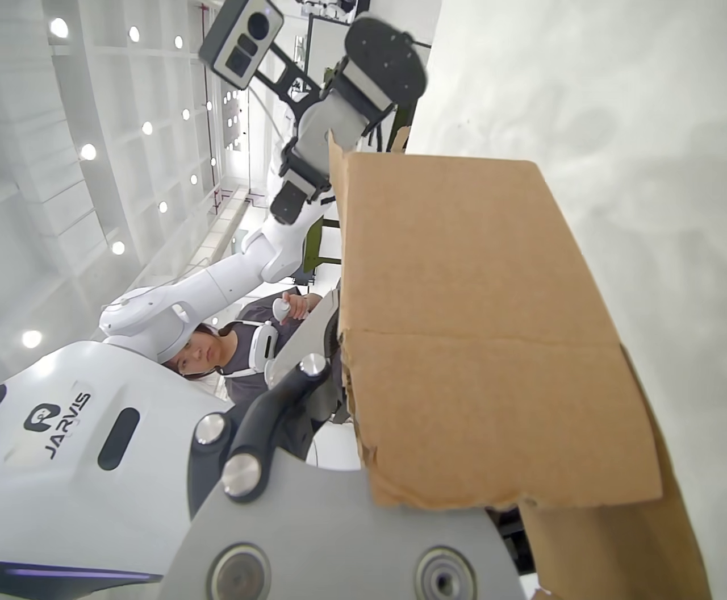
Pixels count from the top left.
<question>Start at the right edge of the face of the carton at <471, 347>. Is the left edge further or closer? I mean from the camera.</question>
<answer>Closer.</answer>
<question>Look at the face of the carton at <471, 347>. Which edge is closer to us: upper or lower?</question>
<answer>The lower edge.</answer>
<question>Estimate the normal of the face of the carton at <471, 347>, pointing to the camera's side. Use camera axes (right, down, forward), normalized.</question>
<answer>[0.09, -0.46, -0.88]</answer>
